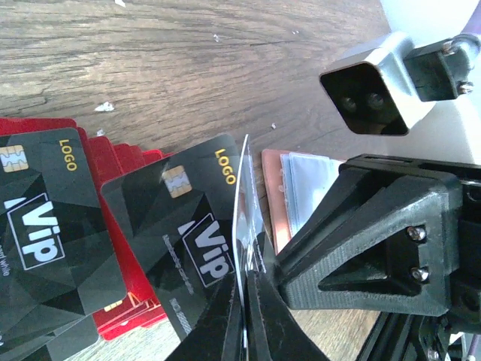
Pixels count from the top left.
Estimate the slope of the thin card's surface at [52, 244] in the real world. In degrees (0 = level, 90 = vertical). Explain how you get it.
Normal (right, down, forward): x=0.54, y=-0.18, z=-0.82
Up: x=0.64, y=-0.21, z=-0.74
Result: 8 deg
